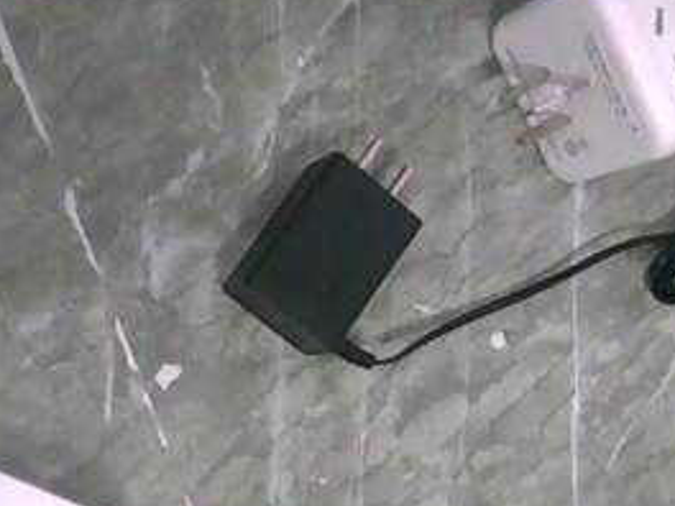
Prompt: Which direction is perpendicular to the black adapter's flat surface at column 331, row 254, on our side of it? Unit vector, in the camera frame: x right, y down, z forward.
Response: [0.40, -0.08, -0.91]

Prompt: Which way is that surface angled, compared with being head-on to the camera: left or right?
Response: Right

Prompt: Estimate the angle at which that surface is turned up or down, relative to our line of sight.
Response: Up by 5°

